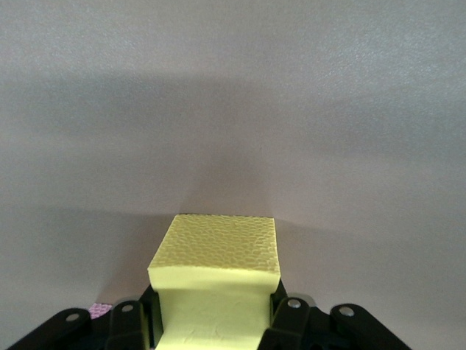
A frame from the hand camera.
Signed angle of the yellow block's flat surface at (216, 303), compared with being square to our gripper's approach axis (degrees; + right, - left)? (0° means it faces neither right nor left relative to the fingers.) -3
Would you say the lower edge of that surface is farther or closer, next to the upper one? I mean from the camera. Farther
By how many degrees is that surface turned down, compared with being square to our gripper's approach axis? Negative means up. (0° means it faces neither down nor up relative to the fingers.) 3
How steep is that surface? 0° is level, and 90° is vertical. 7 deg
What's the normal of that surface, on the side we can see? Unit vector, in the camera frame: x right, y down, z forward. x=-0.06, y=0.18, z=-0.98
